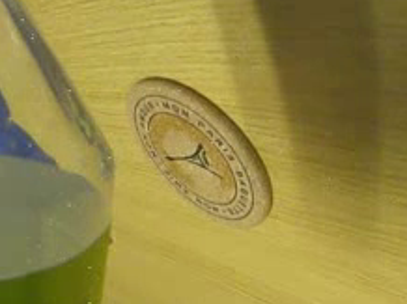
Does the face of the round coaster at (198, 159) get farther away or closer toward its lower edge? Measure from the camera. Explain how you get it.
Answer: Normal (right, down, forward): x=-0.63, y=0.61, z=-0.47
Result: farther away
